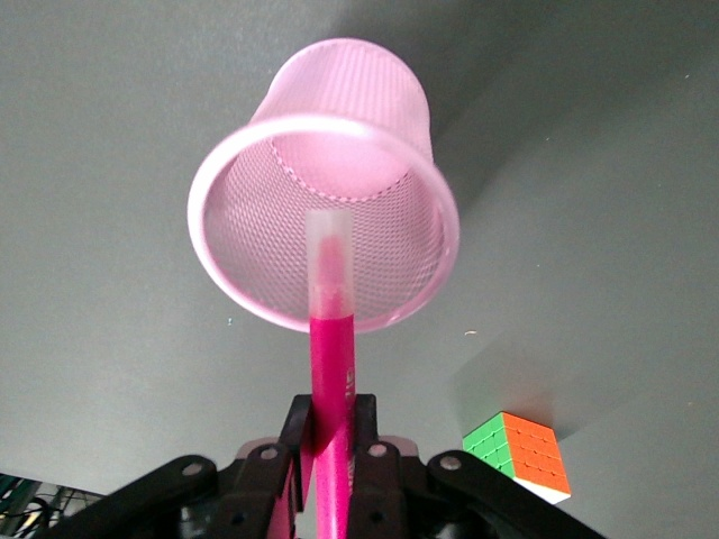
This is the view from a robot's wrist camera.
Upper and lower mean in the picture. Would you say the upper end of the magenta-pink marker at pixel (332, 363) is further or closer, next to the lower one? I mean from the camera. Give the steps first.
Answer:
Ends: upper (329, 210); lower (335, 538)
Axis, lower to upper (right, down, forward): [-0.01, -0.98, -0.18]
Result: closer
